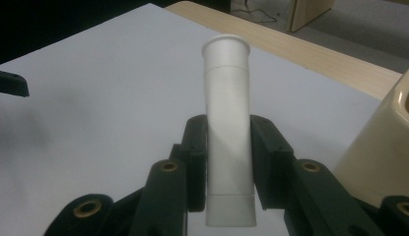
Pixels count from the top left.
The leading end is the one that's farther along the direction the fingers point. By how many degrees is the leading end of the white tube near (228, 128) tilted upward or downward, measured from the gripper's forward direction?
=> 53 deg up.
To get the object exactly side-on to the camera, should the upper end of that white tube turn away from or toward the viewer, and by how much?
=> Turn it 20 deg toward the viewer.
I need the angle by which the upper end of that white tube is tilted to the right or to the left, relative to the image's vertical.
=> 2 deg left.
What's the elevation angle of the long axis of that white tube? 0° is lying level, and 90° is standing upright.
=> 22 deg.
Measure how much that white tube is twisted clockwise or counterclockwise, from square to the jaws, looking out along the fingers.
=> 0 deg.
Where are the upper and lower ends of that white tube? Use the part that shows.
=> (224, 34) and (231, 226)
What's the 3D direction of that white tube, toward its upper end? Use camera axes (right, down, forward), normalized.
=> x=0.00, y=-0.94, z=0.33
